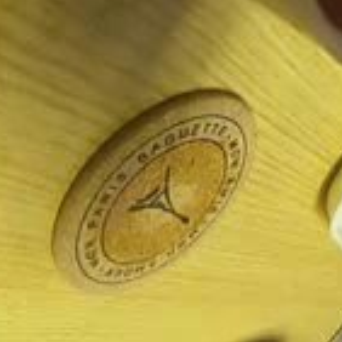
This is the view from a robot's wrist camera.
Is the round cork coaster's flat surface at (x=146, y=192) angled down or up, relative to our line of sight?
down
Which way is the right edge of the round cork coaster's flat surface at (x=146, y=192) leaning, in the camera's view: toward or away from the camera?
away
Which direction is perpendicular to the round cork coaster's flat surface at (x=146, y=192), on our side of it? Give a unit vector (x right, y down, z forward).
(0.64, 0.49, -0.59)
